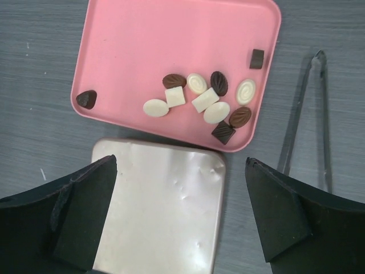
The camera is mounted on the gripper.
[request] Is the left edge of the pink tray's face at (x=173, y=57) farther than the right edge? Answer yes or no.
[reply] yes
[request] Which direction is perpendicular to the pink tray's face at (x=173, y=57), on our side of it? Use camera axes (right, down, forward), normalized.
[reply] [-0.25, 0.01, -0.97]
